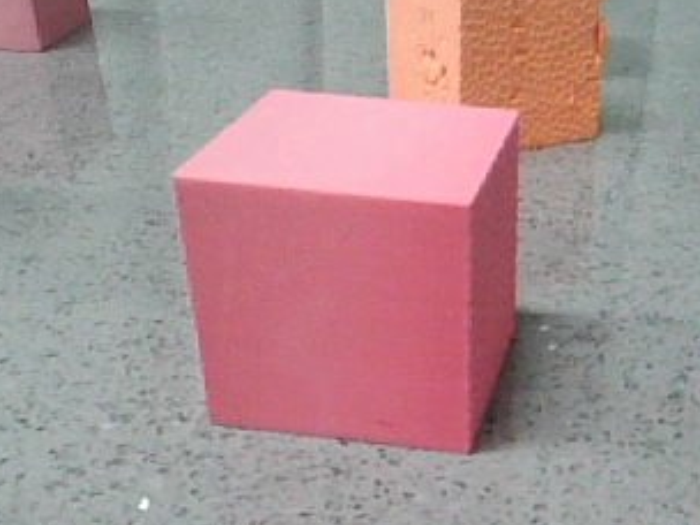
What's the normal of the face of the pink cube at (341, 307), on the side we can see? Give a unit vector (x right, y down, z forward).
[-0.28, 0.41, -0.87]
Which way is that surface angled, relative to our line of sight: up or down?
Down
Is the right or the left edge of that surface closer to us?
Right
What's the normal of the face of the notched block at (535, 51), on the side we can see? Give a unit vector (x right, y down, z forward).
[0.35, 0.39, -0.85]
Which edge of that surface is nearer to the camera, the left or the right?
Left
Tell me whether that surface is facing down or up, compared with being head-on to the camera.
Down
